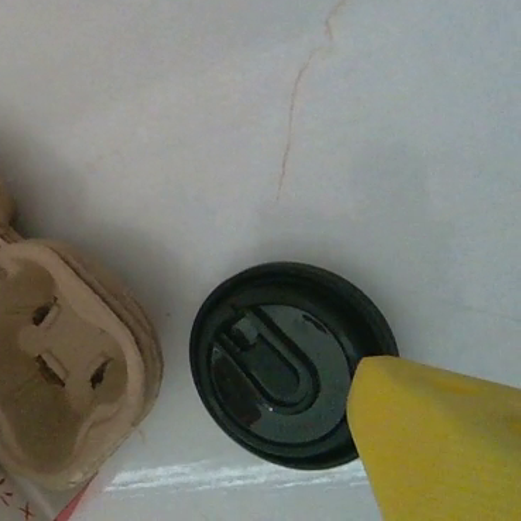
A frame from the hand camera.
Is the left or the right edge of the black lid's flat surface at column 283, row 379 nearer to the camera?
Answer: The right edge
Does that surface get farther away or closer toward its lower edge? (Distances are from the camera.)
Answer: Farther away
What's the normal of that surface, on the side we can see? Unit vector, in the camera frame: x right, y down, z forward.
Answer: x=-0.27, y=0.12, z=-0.95
